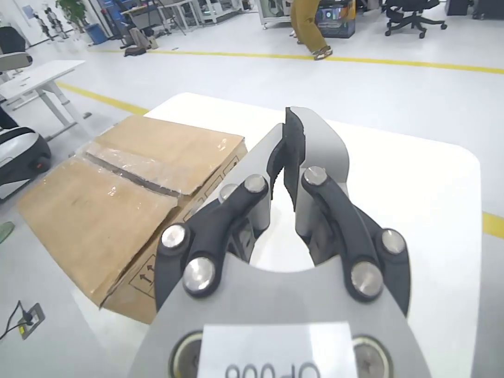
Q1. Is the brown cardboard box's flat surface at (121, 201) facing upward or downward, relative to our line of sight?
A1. upward

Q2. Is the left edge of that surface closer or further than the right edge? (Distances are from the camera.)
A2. further

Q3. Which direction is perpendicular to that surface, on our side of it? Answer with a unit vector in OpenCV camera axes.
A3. x=-0.26, y=-0.58, z=-0.77

